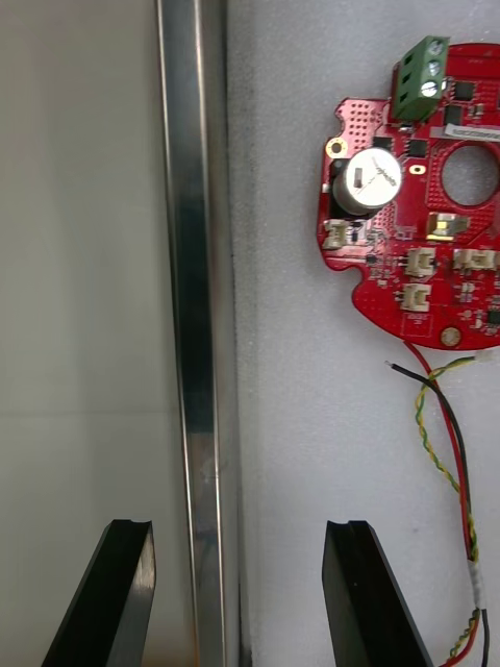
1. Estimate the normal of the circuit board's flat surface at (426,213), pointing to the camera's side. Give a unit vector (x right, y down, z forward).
x=0.00, y=0.14, z=-0.99
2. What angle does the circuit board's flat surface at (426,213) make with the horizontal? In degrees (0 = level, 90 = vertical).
9 degrees.
